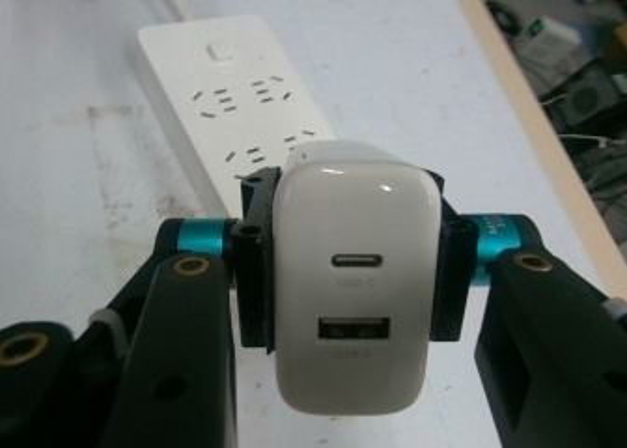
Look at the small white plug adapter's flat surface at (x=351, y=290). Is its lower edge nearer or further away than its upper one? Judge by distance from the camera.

further away

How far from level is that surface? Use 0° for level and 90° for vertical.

43 deg

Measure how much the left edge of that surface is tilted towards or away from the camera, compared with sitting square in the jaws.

1 deg away

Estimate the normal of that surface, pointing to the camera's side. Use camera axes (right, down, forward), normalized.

(0.00, 0.24, -0.97)

